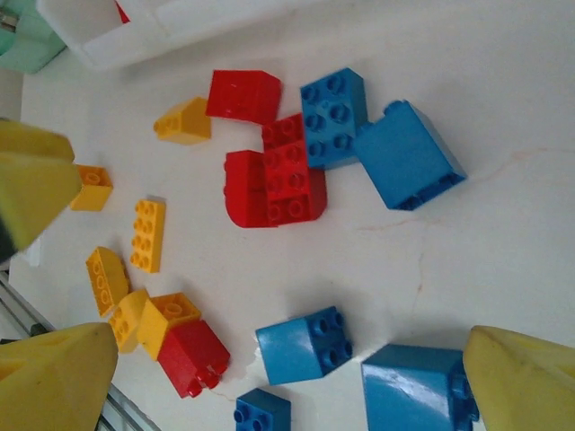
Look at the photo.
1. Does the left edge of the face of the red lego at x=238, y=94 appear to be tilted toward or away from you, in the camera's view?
Away
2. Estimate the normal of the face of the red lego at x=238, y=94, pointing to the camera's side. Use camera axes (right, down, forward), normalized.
(-0.64, 0.08, -0.77)
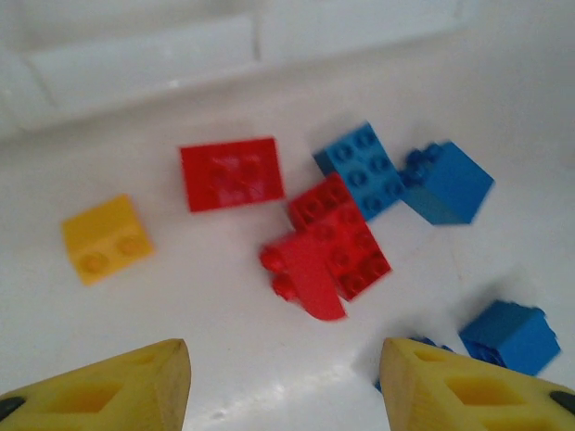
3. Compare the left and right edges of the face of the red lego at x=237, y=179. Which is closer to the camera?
Left
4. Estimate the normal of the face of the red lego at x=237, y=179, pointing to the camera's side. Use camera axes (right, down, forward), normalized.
(0.31, -0.01, -0.95)
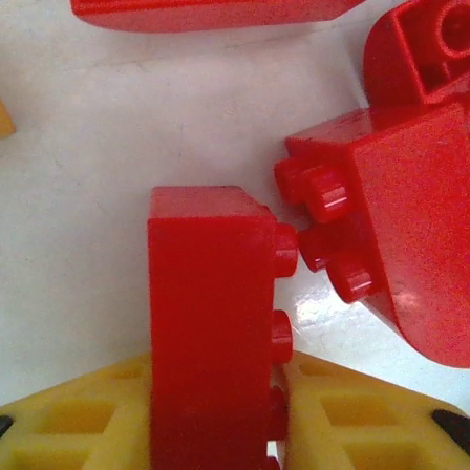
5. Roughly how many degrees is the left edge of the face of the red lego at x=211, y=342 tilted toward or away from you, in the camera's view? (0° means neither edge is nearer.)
5° toward
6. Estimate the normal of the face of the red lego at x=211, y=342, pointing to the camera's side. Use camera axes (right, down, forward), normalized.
(0.14, 0.28, -0.95)
